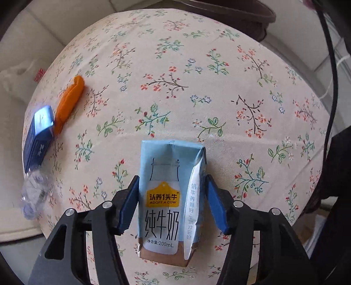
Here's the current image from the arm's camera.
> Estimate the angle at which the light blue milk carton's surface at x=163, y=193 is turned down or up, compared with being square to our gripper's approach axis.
up by 25°
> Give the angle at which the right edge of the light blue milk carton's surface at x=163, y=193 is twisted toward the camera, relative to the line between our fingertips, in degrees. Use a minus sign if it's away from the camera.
4
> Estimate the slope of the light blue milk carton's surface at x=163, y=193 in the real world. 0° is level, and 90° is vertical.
5°
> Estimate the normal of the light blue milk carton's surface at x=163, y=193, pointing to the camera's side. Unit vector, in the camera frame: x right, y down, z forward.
(-0.04, -0.19, -0.98)
